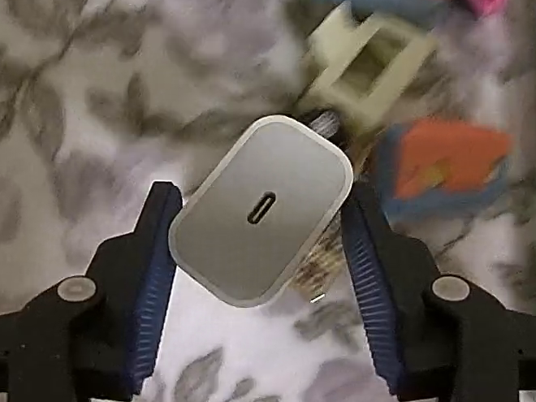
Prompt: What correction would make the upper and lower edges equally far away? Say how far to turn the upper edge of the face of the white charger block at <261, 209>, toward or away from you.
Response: turn it toward me by 6°

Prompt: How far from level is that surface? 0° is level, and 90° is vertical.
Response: 5°

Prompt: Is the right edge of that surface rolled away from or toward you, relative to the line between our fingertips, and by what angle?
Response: toward by 1°

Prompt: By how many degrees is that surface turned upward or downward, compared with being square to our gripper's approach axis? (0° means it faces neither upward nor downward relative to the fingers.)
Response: up by 38°

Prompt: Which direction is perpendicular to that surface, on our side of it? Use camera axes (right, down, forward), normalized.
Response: (0.01, -0.13, -0.99)

